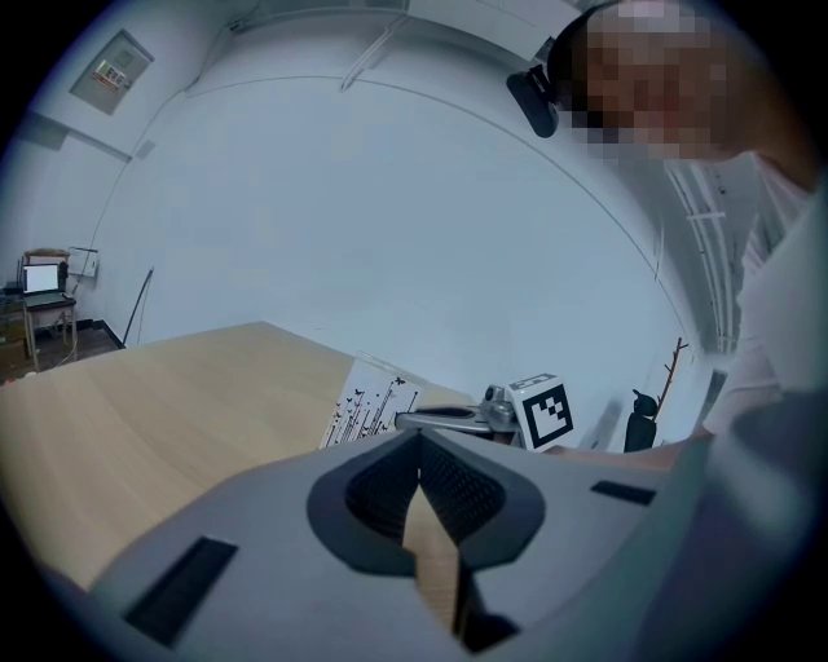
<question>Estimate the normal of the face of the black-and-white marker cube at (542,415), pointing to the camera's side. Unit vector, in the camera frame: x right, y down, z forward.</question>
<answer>[-0.05, -0.21, -0.98]</answer>
